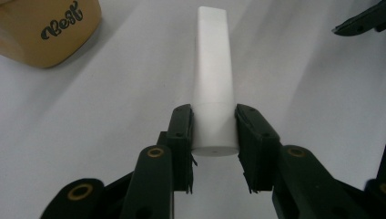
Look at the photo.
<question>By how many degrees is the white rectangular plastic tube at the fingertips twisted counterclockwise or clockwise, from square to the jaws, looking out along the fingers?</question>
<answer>3° clockwise</answer>
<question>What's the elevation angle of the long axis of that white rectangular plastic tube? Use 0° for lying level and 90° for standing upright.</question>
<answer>4°</answer>
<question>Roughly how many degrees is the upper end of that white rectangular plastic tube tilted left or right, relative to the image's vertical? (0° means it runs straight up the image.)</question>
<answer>0°</answer>
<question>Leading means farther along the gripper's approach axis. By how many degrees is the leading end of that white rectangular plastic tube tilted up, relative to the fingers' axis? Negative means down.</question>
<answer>53</answer>
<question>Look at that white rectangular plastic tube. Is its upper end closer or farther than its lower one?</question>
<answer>Farther</answer>
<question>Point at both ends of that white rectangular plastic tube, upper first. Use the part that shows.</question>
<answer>(x=214, y=6) and (x=213, y=156)</answer>
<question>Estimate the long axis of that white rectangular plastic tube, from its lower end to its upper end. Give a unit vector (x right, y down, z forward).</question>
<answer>[0.04, -0.94, 0.33]</answer>
